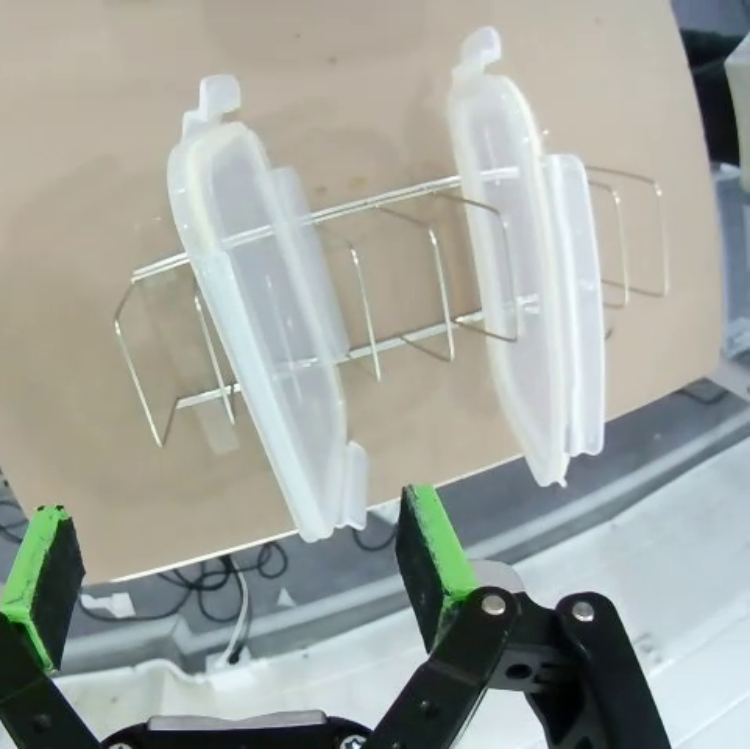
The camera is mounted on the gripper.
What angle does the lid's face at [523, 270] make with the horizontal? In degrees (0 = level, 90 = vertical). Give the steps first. Normal (right, down, forward): [-0.98, 0.18, 0.07]
Up: [0.27, 0.31, -0.91]
Result: 74°
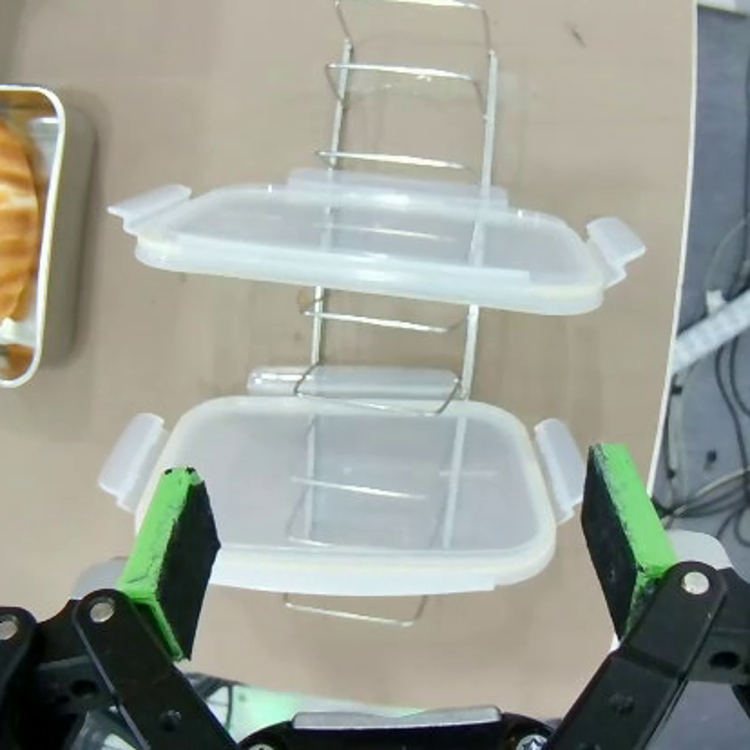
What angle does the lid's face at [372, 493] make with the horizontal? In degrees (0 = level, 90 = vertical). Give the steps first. Normal (right, down, forward): [0.04, -0.91, -0.42]
Up: [-0.15, 0.20, -0.97]
Result: 77°
